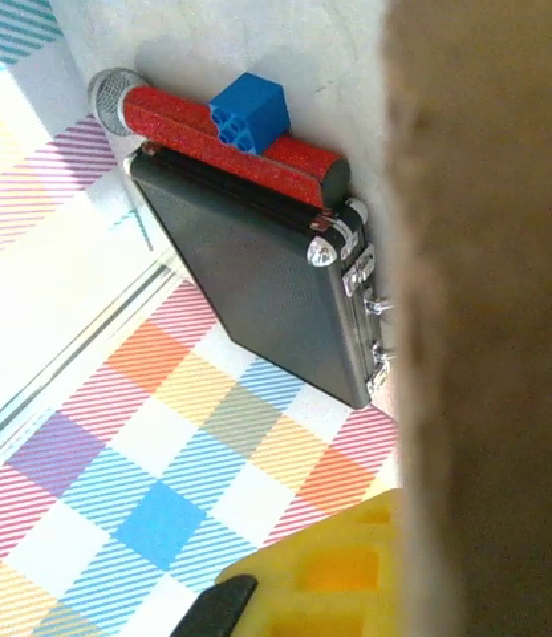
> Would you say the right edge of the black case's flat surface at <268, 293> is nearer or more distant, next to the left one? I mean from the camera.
Nearer.
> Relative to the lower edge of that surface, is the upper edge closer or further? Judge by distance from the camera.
Closer.
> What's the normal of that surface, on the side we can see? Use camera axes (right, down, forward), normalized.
x=-0.59, y=0.74, z=-0.31
